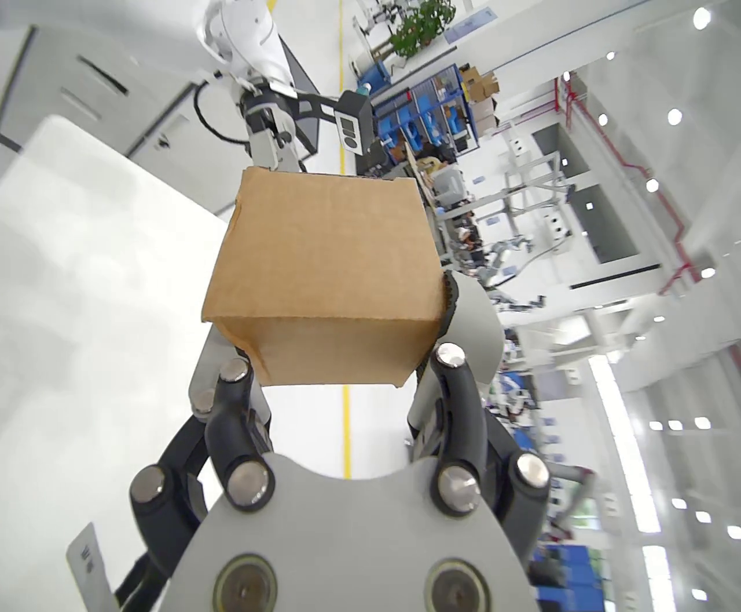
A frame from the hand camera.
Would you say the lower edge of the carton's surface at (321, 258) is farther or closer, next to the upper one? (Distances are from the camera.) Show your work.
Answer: Normal (right, down, forward): [0.13, -0.51, -0.85]
Result: closer
